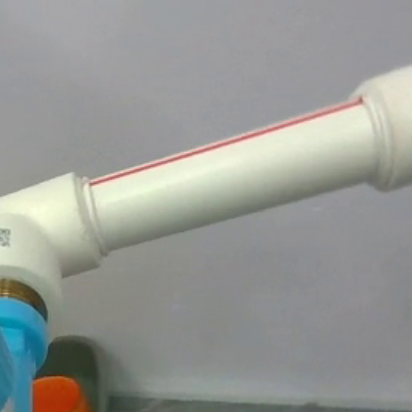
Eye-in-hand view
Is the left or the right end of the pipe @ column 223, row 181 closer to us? The left end
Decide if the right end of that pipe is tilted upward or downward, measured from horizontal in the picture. Upward
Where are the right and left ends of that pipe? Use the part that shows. column 375, row 135 and column 94, row 220
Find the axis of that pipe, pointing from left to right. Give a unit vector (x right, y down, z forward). x=0.96, y=-0.25, z=0.11
